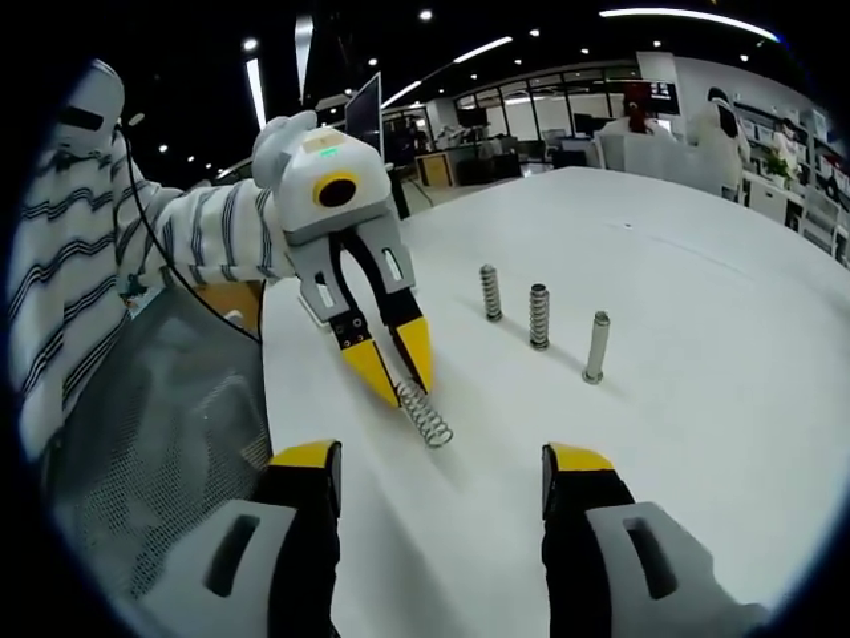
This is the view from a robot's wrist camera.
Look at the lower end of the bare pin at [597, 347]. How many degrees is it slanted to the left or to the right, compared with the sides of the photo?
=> 10° left
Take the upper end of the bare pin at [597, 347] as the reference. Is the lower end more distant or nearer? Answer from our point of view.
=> more distant
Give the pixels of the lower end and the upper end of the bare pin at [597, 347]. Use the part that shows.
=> [590, 383] and [603, 311]
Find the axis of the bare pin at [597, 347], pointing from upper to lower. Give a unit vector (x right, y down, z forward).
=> x=0.27, y=0.78, z=0.56
